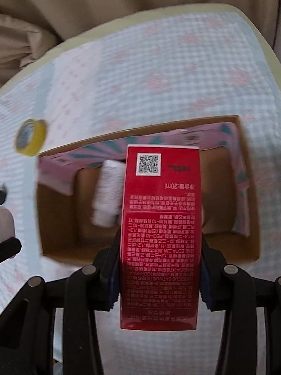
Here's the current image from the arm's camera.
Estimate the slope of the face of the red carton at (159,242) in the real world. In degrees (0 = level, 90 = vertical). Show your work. Normal (right, down, forward): [-0.08, -0.21, -0.97]
Up: [-0.34, -0.11, -0.93]
Result: 16 degrees
